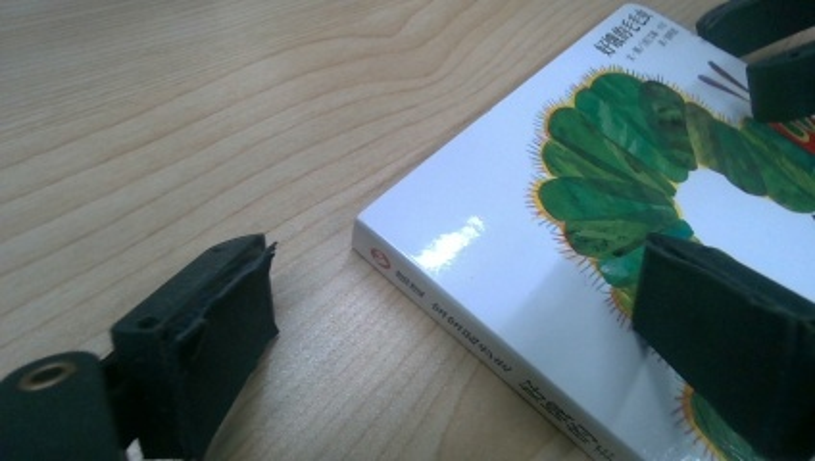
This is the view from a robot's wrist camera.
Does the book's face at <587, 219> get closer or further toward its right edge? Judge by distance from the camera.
Further.
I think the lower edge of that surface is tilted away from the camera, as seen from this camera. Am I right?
No.
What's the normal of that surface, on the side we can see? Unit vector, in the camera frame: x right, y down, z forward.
x=0.18, y=-0.51, z=-0.84
